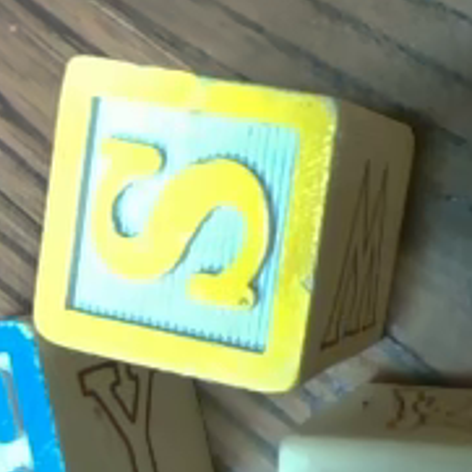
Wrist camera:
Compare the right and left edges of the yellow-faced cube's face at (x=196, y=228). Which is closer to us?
right
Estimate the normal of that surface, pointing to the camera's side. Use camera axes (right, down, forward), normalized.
x=-0.42, y=0.02, z=-0.91
